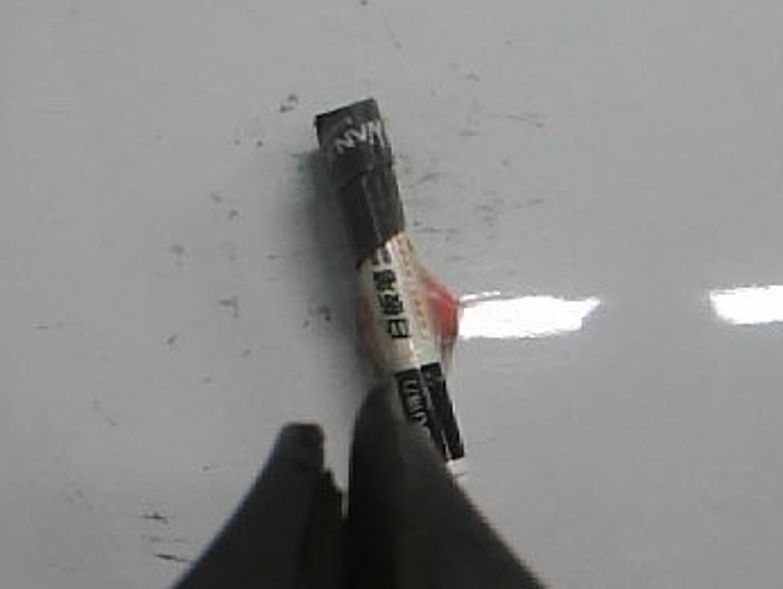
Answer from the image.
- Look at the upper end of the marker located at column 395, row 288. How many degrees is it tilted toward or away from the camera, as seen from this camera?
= 0 deg.
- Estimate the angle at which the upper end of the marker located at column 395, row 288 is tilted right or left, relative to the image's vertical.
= 16 deg left.
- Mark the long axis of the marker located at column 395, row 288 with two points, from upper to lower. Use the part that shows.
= column 343, row 106 and column 448, row 472
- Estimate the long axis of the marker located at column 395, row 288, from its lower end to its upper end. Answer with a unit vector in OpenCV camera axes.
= [-0.27, -0.96, -0.01]
